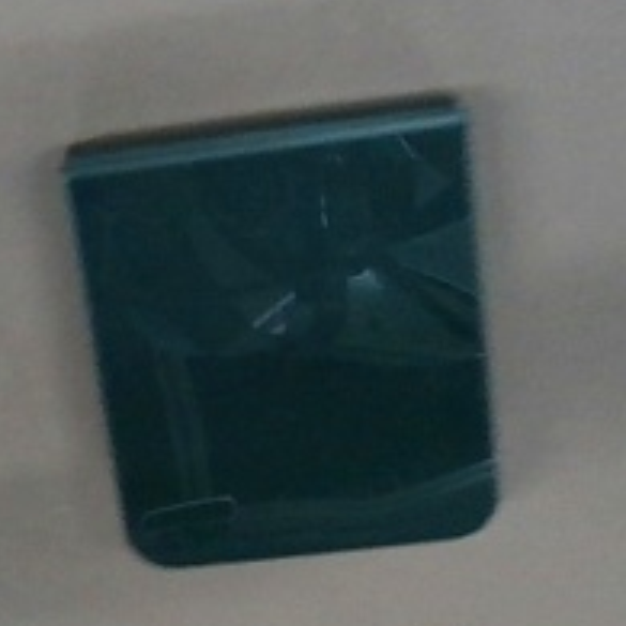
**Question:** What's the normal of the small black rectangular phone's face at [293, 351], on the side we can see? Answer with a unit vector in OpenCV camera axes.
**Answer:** x=0.08, y=0.35, z=-0.93

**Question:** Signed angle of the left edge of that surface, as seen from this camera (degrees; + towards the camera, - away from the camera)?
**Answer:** 4

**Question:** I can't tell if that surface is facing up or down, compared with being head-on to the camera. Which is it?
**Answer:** Down.

